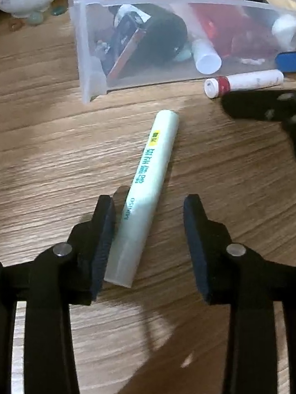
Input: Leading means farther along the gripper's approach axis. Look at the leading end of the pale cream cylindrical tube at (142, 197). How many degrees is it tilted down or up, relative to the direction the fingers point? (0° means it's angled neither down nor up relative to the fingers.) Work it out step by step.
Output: Ends: upper (170, 110); lower (114, 283)
Axis, lower to upper (right, down, forward): [0.27, -0.89, 0.37]
Fingers: [0.00, -0.48, 0.88]
Result: 39° up.
